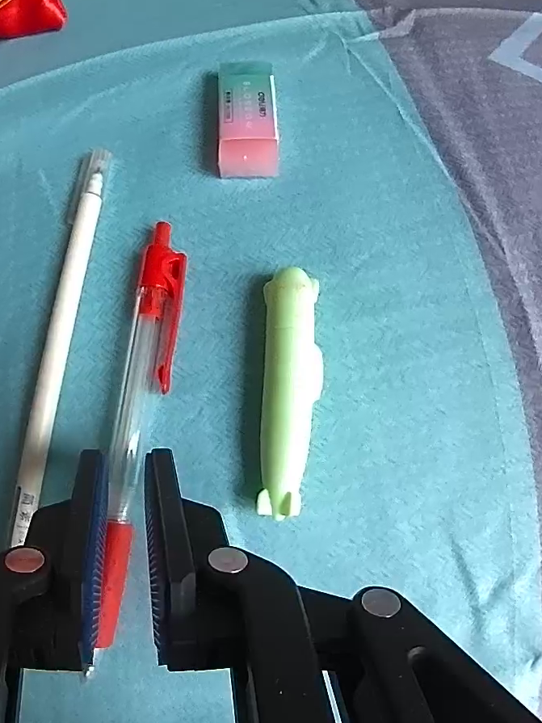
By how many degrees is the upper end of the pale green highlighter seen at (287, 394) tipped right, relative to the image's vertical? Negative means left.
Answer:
4
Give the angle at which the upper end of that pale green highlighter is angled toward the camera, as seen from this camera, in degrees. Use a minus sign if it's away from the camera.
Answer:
-10
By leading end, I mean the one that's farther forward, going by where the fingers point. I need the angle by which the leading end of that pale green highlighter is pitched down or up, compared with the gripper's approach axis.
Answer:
60° up
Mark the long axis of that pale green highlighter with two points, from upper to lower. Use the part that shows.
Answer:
(292, 267) and (276, 520)
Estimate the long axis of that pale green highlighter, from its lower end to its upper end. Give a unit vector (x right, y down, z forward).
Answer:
(0.05, -0.97, 0.23)
